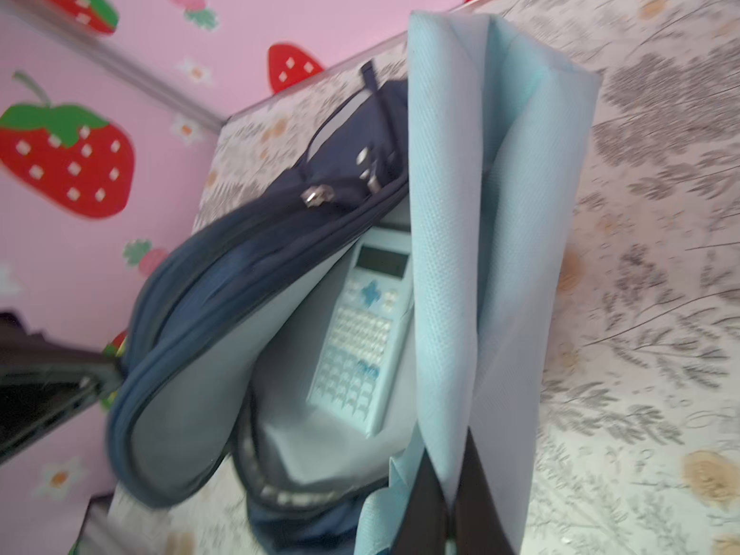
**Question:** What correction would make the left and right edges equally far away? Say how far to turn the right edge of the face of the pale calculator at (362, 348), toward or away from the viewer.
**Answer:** turn it 38° away from the viewer

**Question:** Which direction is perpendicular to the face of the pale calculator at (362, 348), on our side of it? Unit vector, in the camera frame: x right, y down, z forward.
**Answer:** [-0.59, -0.19, -0.78]

